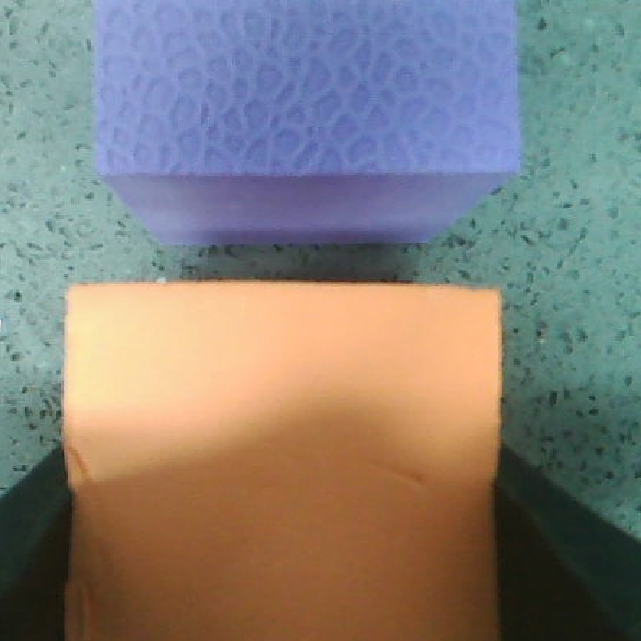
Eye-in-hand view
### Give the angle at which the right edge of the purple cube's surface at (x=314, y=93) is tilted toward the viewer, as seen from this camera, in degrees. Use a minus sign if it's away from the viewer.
-2

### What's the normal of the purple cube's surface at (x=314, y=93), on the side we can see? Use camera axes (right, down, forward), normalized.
x=0.05, y=-0.06, z=-1.00

